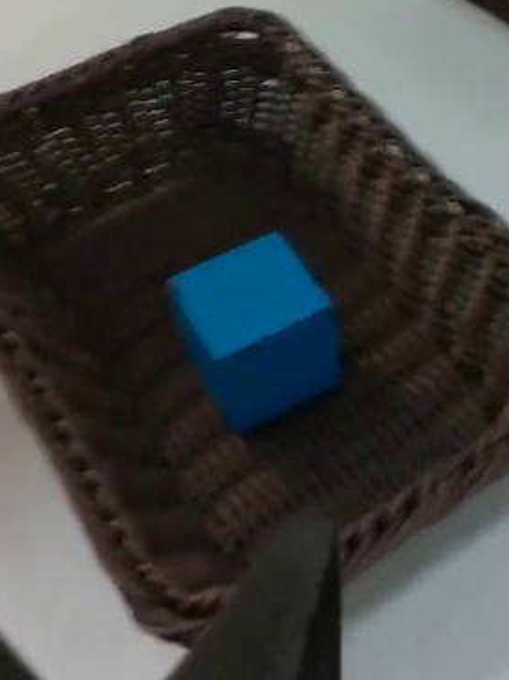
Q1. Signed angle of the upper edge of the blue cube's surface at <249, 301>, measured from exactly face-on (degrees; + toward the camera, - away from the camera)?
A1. -43

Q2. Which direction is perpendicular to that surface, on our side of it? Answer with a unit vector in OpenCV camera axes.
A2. x=-0.12, y=-0.65, z=-0.75

